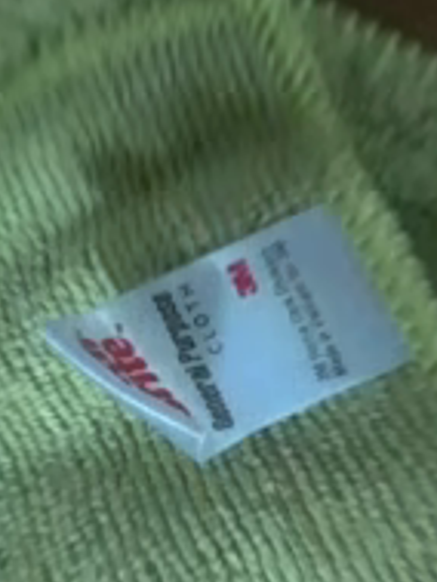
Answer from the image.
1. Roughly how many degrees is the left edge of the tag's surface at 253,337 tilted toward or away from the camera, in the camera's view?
2° toward
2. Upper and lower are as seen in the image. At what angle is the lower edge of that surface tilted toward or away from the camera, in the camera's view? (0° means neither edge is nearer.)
6° away
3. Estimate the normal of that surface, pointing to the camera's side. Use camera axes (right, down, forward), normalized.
x=0.01, y=0.06, z=-1.00
